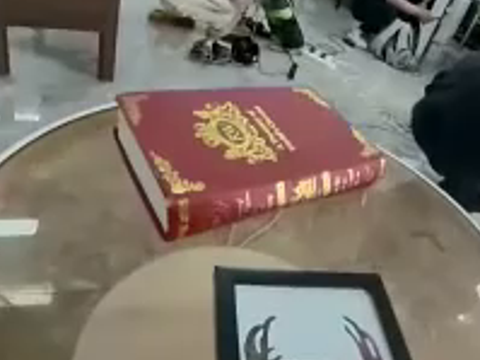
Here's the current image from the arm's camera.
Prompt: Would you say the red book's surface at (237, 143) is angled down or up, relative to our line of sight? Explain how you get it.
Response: Normal (right, down, forward): x=0.24, y=-0.74, z=-0.63
Result: Up

